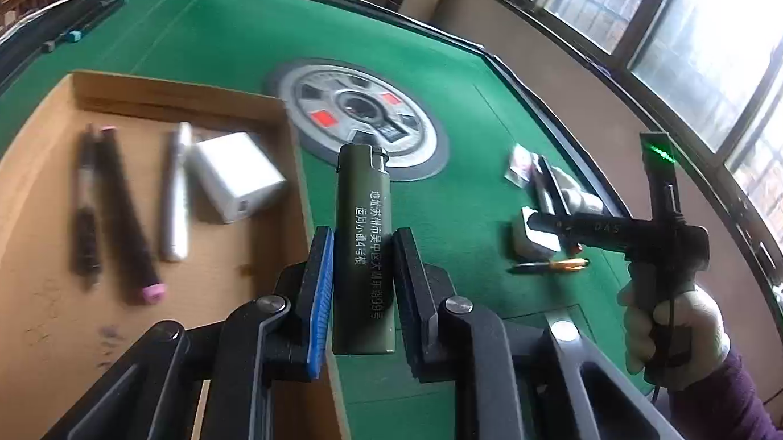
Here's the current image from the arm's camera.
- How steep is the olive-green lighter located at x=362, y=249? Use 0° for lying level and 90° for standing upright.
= 16 deg
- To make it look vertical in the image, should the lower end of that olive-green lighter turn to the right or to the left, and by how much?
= Turn it 1 deg left
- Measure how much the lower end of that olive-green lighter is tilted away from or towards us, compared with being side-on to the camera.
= 21 deg towards
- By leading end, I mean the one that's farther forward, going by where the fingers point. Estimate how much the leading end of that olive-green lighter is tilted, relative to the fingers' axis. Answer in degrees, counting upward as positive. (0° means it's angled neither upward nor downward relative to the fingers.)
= 39
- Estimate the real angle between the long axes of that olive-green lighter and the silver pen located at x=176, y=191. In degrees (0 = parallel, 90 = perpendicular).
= 19 deg
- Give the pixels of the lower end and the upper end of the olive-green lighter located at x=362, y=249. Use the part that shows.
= x=364, y=354 and x=360, y=143
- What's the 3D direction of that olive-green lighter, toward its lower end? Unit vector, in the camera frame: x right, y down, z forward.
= [0.06, 0.92, -0.40]
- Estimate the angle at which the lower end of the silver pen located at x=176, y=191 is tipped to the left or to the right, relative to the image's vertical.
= 2 deg left
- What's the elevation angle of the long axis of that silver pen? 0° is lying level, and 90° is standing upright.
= 1 deg
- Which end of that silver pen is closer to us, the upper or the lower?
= Lower
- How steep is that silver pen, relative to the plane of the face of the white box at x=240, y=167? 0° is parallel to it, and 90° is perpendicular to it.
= 0 deg
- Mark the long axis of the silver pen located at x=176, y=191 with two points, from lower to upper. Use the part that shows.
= x=175, y=261 and x=181, y=121
